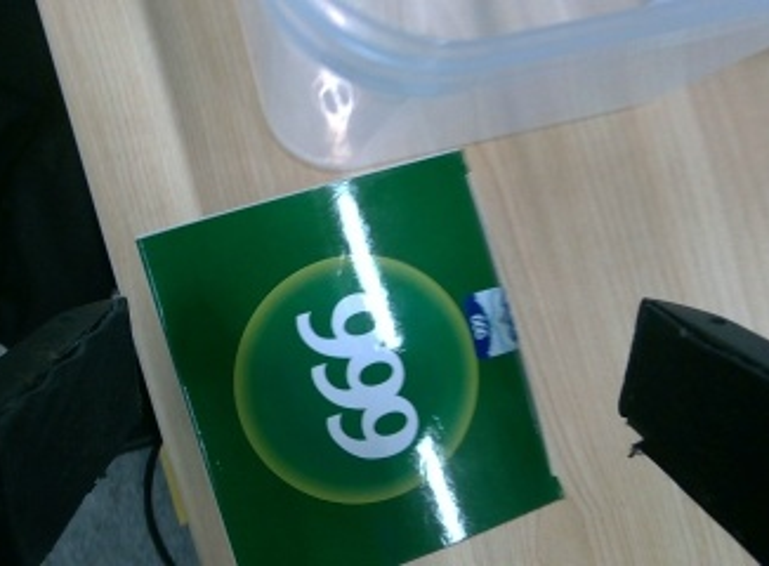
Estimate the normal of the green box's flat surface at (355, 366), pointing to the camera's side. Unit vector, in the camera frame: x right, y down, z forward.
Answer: (0.22, -0.04, -0.98)
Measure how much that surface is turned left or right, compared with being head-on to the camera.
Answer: 9° right
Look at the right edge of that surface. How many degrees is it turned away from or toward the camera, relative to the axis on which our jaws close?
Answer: 6° away from the camera
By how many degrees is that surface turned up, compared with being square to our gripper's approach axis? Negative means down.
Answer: 20
